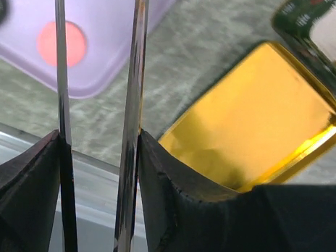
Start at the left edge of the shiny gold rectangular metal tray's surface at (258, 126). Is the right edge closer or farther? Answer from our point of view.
farther

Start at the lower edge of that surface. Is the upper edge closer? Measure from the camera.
yes

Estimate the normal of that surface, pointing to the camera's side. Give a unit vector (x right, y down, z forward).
(0.22, 0.54, -0.81)

